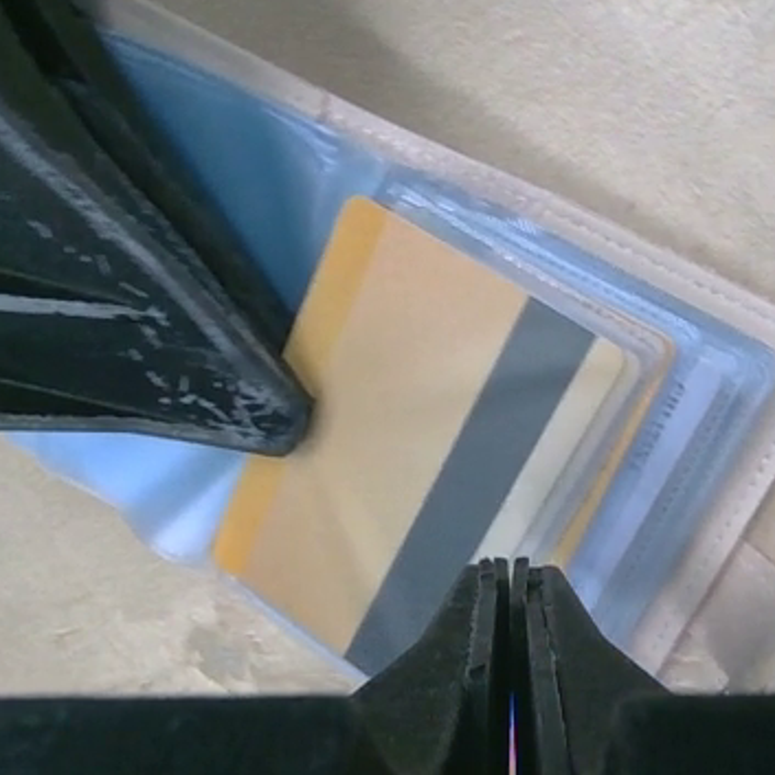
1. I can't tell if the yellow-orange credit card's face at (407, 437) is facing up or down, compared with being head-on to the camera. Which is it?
down
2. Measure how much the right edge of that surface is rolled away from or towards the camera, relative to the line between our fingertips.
17 deg towards
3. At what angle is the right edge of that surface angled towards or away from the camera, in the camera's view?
24 deg towards
